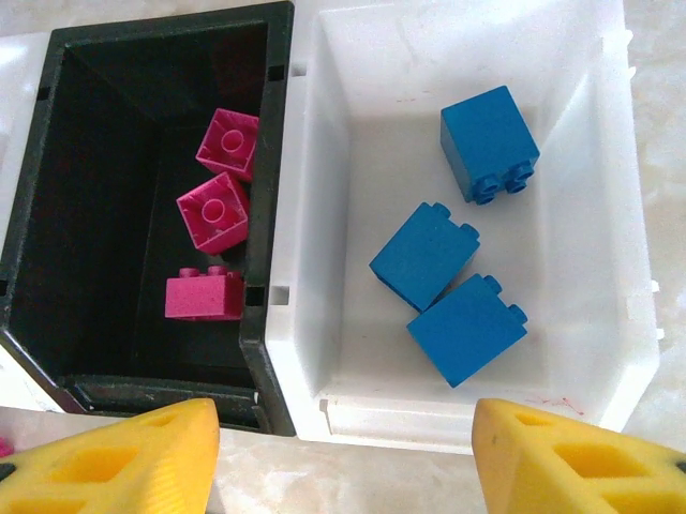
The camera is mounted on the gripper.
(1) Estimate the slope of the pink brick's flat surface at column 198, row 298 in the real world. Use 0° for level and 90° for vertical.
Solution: 0 degrees
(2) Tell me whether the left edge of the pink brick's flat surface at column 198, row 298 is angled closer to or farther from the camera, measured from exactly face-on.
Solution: farther
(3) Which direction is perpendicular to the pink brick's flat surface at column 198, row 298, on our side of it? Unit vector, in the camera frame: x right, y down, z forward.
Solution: x=-0.20, y=-0.19, z=-0.96
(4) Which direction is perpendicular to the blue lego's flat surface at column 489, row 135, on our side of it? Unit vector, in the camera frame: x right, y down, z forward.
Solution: x=-0.19, y=-0.20, z=-0.96
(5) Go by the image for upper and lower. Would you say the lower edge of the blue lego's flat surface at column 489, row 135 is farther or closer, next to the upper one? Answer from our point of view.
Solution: closer
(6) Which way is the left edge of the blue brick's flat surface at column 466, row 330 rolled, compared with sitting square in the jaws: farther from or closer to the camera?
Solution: farther
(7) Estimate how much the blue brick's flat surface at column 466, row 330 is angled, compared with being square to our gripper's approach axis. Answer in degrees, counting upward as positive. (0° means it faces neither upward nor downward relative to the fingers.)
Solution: 38
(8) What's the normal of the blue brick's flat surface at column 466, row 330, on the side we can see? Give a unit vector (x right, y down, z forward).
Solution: x=-0.18, y=-0.21, z=-0.96
